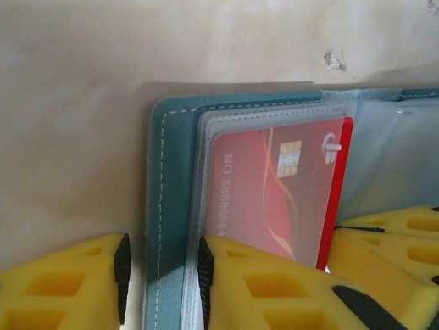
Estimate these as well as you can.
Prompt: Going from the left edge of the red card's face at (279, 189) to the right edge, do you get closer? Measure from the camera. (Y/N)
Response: N

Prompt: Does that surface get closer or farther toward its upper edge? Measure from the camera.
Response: closer

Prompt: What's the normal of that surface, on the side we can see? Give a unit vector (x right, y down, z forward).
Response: x=0.56, y=0.36, z=-0.75

